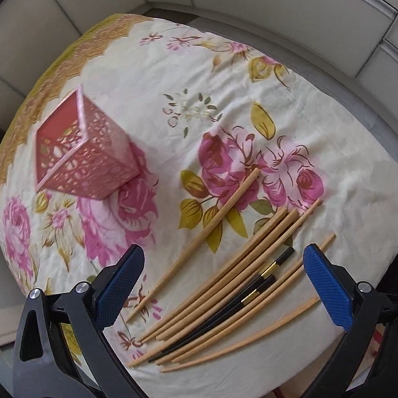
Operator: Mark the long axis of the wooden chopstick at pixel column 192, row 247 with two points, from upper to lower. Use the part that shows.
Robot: column 259, row 169 and column 126, row 322
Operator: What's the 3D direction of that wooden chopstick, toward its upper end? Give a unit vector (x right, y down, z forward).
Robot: (0.65, -0.76, -0.03)
